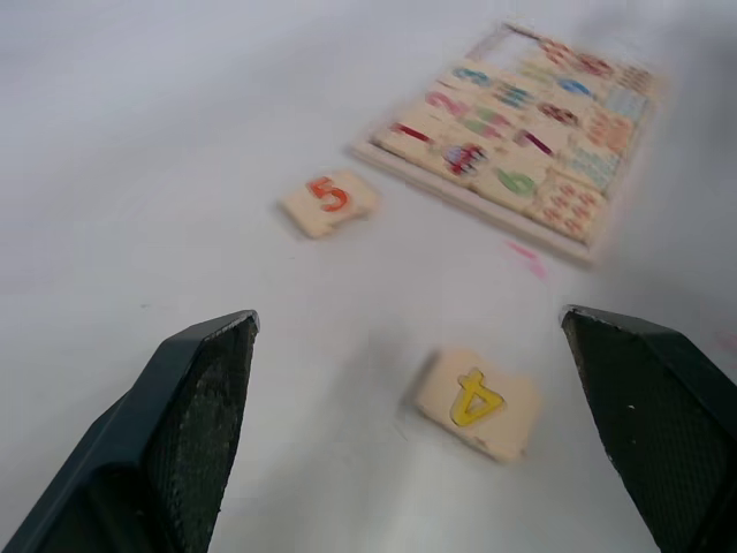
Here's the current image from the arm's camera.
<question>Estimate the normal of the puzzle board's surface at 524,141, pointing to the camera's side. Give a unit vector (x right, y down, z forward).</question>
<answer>(0.08, -0.60, -0.80)</answer>
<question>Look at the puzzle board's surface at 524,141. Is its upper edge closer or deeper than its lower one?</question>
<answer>deeper</answer>
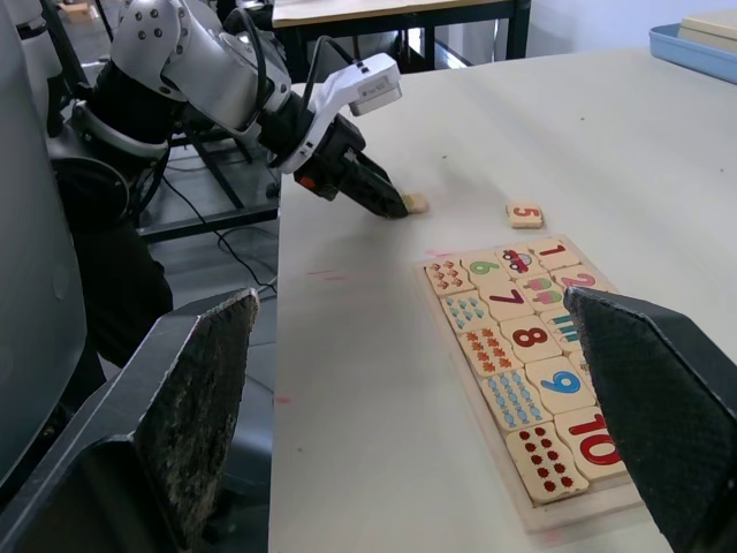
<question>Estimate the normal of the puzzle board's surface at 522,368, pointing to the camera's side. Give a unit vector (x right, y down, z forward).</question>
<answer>(-0.11, -0.77, -0.63)</answer>
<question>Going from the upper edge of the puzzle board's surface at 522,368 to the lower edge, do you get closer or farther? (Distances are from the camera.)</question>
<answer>closer</answer>
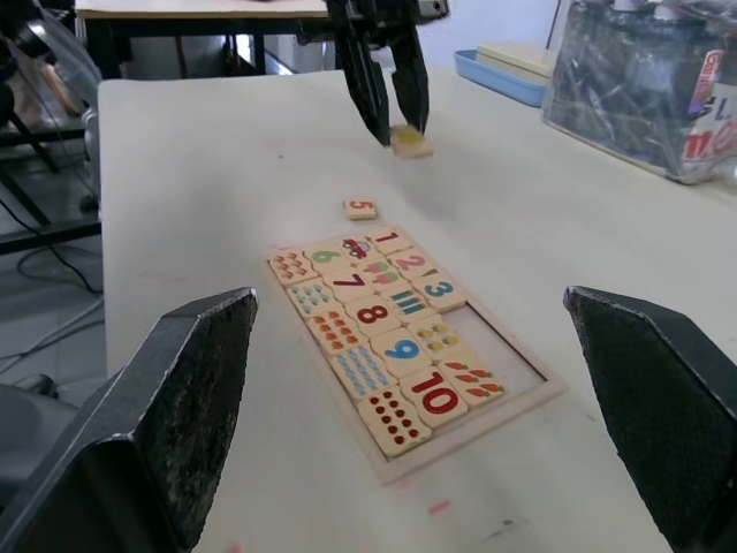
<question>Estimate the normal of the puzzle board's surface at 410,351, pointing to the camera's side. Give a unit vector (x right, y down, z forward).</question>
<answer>(0.06, -0.78, -0.62)</answer>
